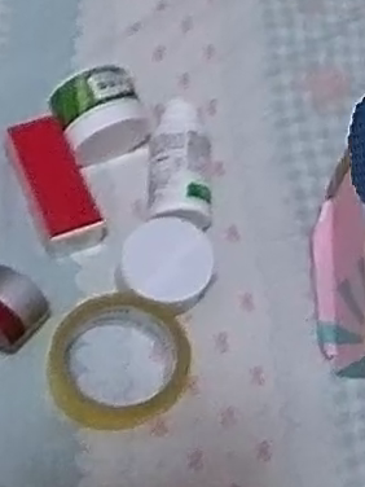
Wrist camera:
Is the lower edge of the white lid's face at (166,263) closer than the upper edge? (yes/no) Yes.
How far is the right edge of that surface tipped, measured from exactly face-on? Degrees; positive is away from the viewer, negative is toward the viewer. 10
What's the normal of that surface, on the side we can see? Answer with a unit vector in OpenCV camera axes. (0.18, -0.32, -0.93)
